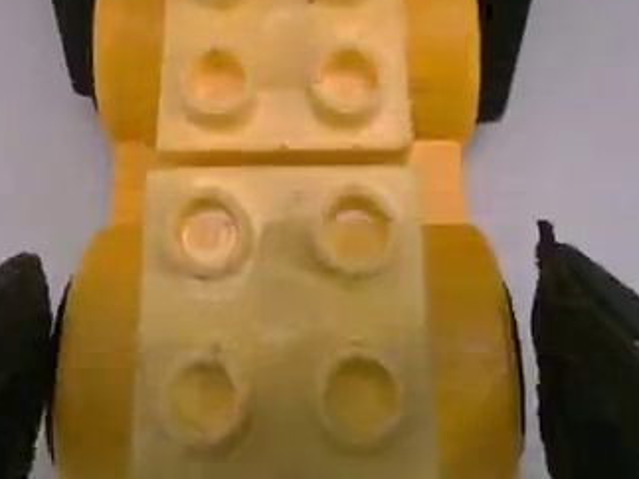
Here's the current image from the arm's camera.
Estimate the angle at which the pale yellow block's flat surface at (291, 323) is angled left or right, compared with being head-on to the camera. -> 1° right
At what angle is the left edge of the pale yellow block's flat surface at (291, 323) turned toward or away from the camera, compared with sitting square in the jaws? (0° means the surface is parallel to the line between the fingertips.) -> 1° toward
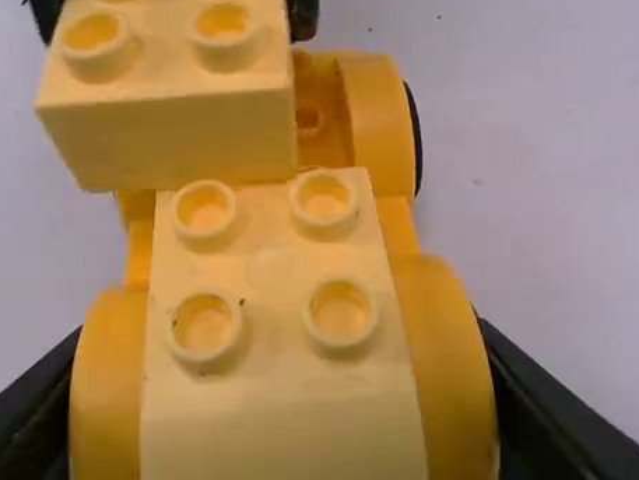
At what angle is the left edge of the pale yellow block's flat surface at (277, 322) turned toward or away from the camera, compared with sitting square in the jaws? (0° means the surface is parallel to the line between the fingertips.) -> 0°
